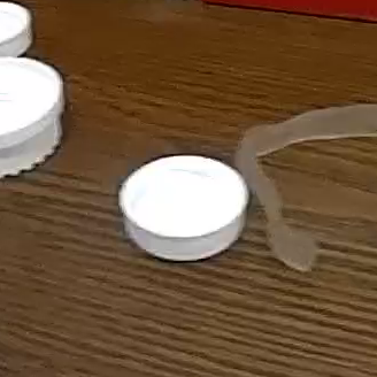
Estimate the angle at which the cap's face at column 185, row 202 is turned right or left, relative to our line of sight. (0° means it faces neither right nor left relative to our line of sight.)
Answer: Left by 5°.
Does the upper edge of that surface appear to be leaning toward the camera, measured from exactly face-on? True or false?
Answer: False.
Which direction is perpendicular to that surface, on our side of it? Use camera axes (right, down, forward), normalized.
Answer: [-0.06, -0.73, -0.68]
